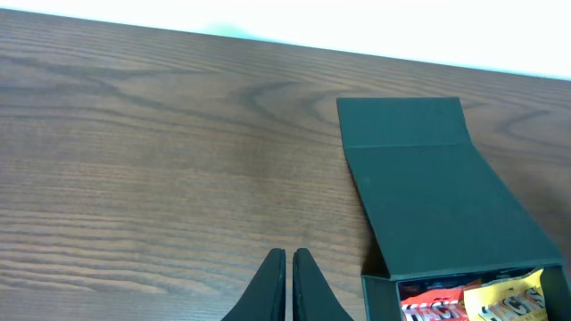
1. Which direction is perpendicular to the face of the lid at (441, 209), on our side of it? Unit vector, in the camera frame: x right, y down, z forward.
x=0.07, y=-0.69, z=-0.72
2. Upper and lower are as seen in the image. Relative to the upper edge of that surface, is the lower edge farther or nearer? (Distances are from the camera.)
Nearer
